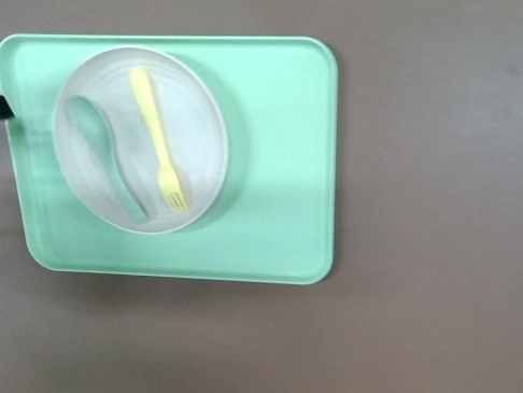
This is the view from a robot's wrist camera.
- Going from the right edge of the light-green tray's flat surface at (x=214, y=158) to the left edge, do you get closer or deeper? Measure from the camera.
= deeper
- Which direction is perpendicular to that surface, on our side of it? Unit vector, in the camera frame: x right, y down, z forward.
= (-0.28, 0.11, -0.95)
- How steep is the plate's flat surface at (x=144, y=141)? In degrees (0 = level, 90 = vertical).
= 2 degrees
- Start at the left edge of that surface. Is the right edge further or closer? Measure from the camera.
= closer
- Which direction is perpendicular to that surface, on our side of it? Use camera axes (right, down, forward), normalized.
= (-0.24, 0.11, -0.96)
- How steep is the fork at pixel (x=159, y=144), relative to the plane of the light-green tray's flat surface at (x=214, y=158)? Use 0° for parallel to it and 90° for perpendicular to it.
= 1 degree
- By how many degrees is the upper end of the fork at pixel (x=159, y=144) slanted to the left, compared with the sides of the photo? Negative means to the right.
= 16
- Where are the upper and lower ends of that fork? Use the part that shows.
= (x=136, y=67) and (x=179, y=213)
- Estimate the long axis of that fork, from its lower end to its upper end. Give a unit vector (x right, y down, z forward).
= (-0.23, -0.97, -0.03)
